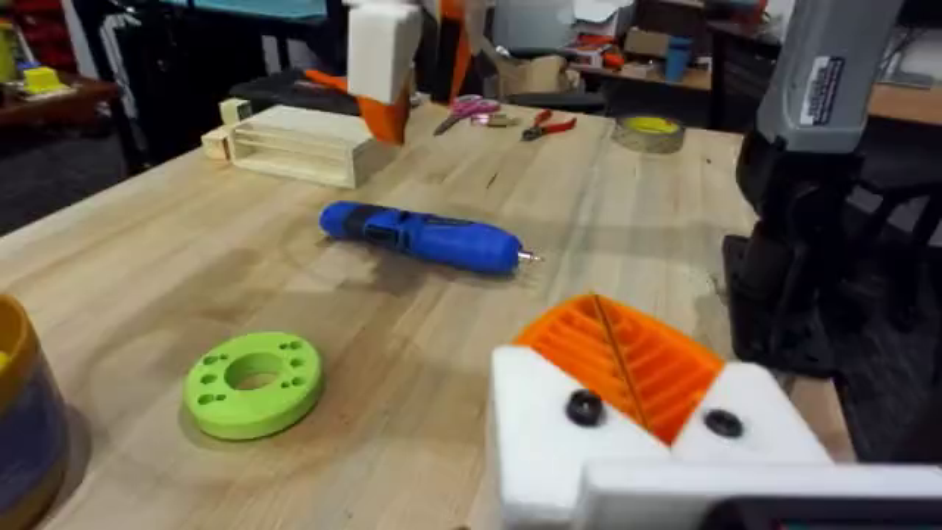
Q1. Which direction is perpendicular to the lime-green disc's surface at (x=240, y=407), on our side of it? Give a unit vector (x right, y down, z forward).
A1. x=0.03, y=-0.84, z=-0.54

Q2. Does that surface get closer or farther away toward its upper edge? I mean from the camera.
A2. farther away

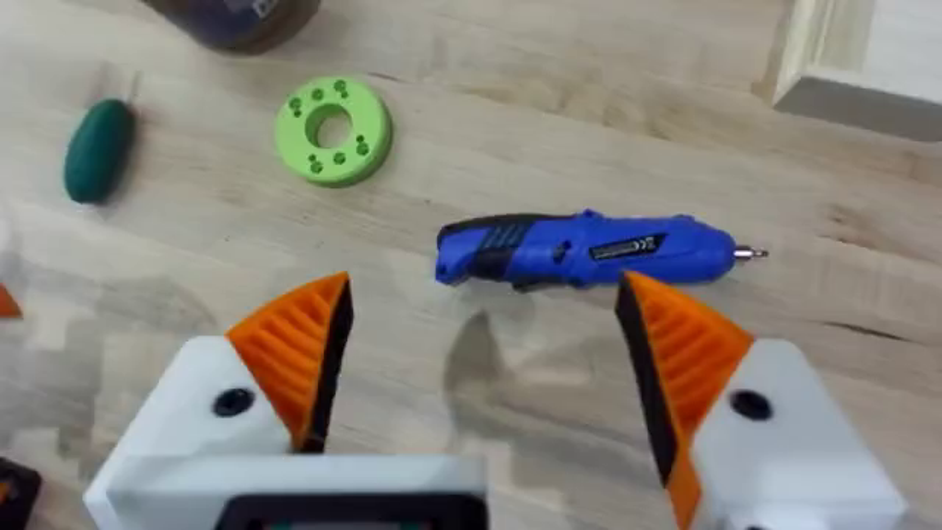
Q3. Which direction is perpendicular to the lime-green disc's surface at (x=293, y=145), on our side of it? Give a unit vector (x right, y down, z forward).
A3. x=-0.11, y=-0.16, z=-0.98

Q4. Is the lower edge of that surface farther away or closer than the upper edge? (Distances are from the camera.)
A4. closer

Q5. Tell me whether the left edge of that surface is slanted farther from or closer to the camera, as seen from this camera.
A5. farther from the camera

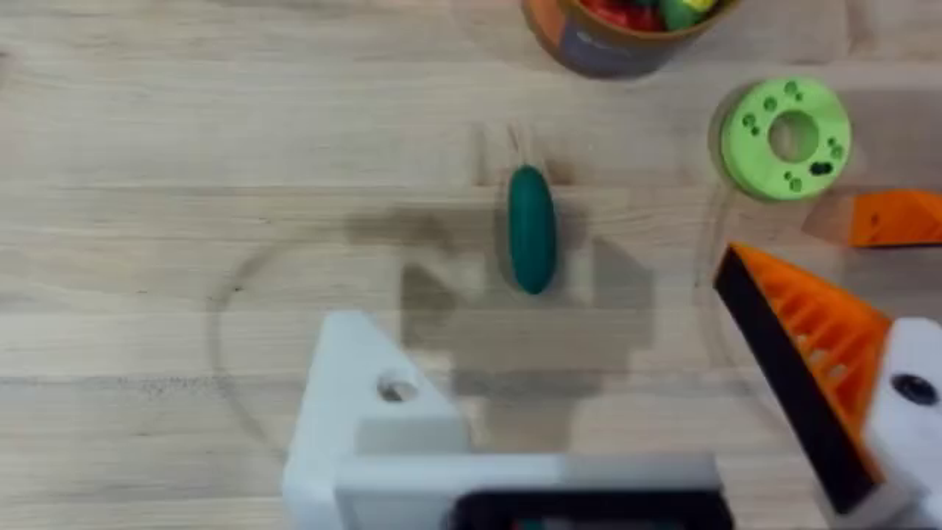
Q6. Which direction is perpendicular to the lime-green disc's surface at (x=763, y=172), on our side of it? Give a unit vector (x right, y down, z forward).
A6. x=0.06, y=0.03, z=-1.00

